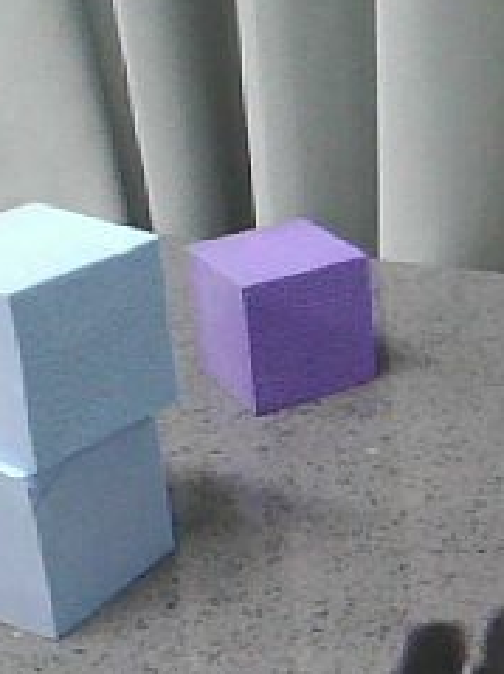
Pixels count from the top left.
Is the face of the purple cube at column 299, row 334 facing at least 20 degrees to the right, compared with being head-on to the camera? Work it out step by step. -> Normal (right, down, forward): (0.46, 0.32, -0.83)
Result: Yes
